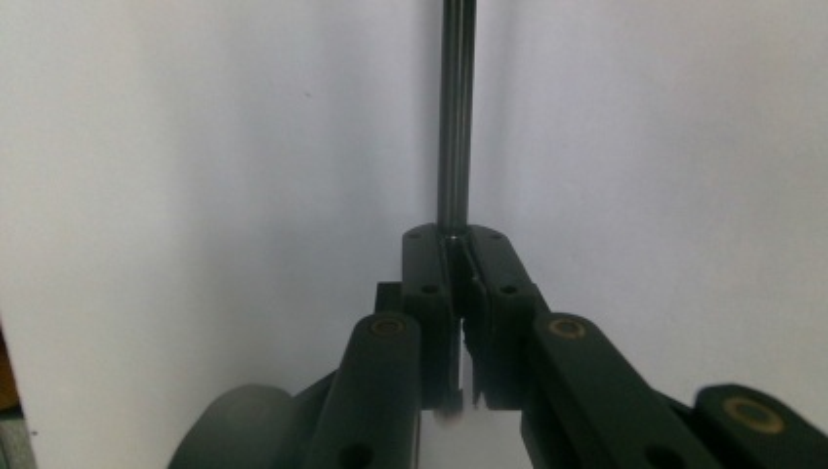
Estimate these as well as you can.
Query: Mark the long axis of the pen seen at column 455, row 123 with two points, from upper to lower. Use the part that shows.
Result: column 460, row 0 and column 451, row 231
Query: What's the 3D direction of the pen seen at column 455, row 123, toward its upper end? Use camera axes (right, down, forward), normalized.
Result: [0.02, -0.98, -0.18]
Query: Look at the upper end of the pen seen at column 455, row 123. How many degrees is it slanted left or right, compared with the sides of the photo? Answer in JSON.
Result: {"direction": "right", "degrees": 2}
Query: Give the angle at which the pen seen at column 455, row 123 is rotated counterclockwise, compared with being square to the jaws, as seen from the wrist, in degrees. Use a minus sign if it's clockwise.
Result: -1
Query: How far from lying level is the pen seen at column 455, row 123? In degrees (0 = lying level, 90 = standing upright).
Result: 5 degrees
